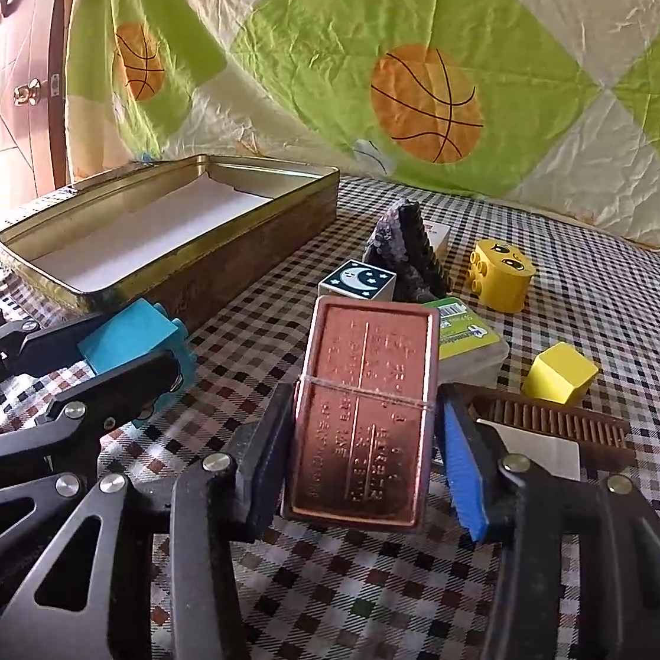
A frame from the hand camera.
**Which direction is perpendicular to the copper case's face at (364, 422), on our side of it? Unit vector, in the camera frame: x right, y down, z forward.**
[-0.11, -0.39, -0.92]

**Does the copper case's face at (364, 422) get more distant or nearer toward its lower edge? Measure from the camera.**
Nearer

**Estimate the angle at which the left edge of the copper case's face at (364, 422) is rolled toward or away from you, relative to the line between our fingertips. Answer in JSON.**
{"direction": "away", "degrees": 2}

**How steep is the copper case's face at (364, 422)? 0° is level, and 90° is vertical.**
31°

